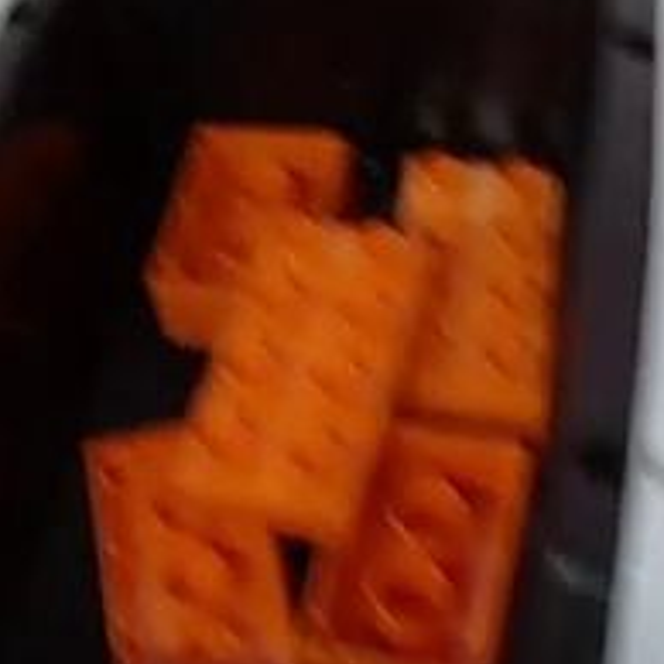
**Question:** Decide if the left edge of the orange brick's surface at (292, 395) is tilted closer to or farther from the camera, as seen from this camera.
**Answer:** farther

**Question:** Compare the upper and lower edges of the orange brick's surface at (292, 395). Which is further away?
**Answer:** upper

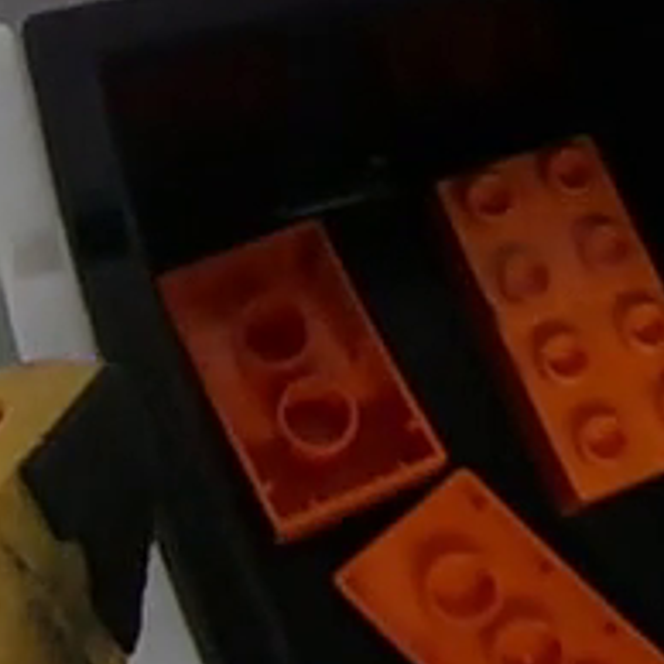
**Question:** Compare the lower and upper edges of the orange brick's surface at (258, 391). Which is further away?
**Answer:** upper

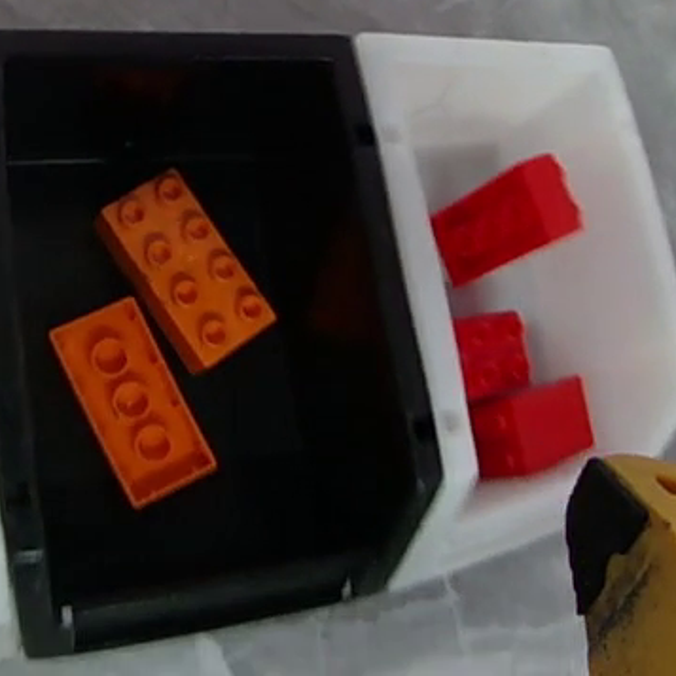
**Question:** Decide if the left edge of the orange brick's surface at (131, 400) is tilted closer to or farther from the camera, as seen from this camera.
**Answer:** closer

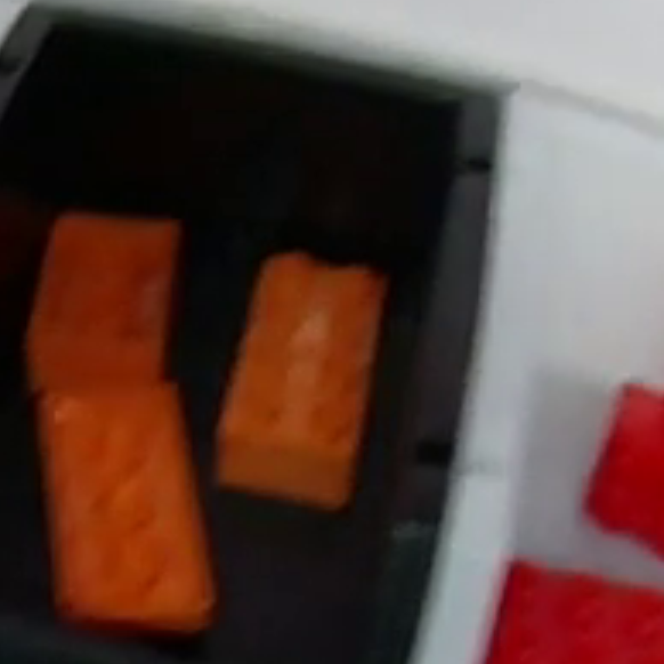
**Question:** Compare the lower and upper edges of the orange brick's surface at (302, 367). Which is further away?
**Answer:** upper

